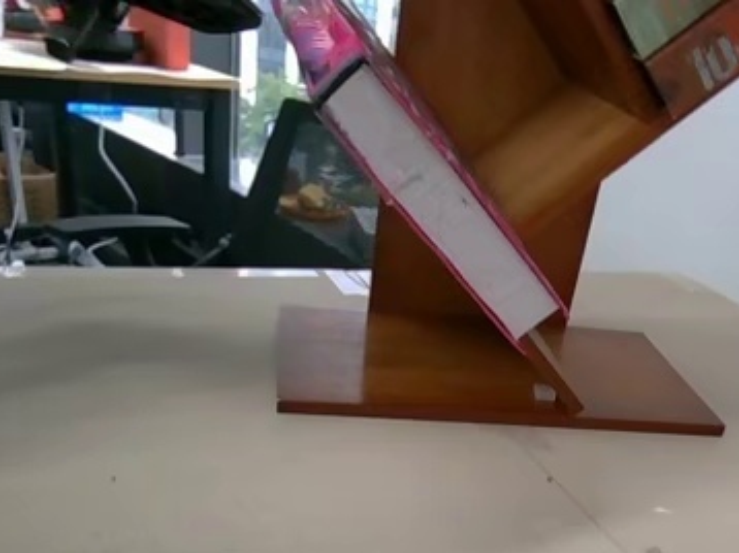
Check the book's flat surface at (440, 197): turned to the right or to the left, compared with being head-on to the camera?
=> Right.
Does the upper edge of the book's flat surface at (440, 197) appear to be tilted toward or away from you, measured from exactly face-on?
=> Toward.
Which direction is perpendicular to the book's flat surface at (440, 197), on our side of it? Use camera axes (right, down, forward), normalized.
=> [0.23, 0.35, -0.91]
